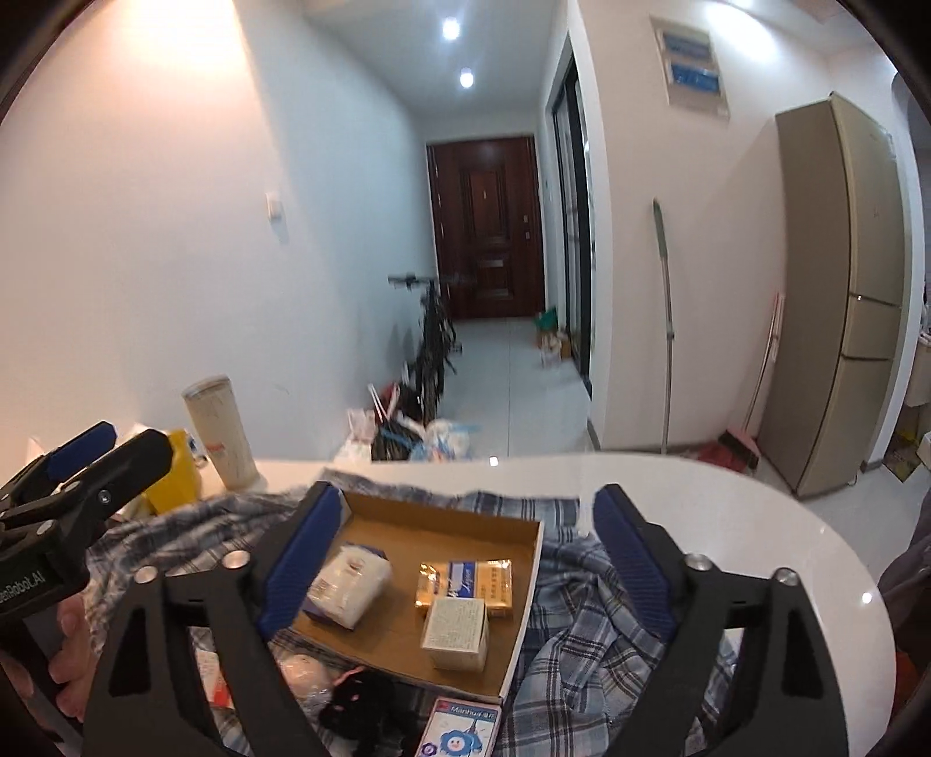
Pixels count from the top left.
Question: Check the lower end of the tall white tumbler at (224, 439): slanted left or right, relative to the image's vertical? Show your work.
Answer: Ends: lower (248, 496); upper (204, 379)
Result: Right.

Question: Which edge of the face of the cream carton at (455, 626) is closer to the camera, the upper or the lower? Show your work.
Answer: Normal (right, down, forward): x=-0.10, y=-0.90, z=-0.42
Result: Lower.

